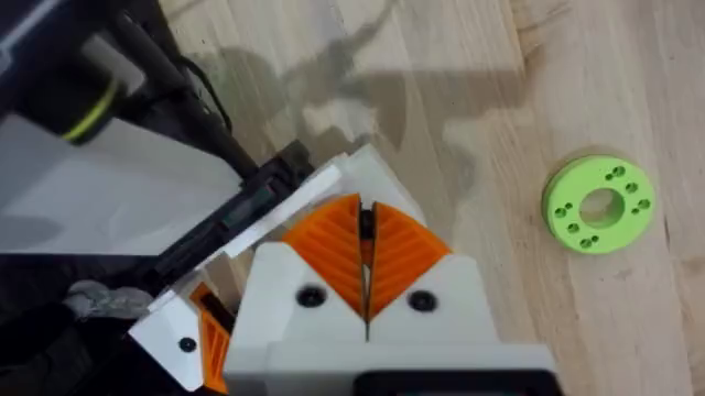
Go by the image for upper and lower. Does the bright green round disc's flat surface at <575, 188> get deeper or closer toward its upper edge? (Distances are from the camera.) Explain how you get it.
Normal (right, down, forward): [-0.09, 0.25, -0.96]
Result: closer

